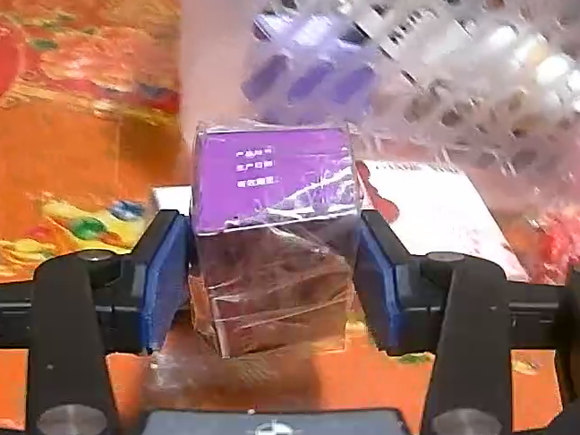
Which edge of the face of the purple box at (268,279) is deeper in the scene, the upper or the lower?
Lower

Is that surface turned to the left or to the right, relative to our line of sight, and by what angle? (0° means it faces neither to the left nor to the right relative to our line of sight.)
Right by 14 deg

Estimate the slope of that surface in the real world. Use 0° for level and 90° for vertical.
87 deg

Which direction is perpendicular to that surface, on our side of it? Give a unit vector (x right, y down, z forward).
[0.21, 0.60, -0.77]

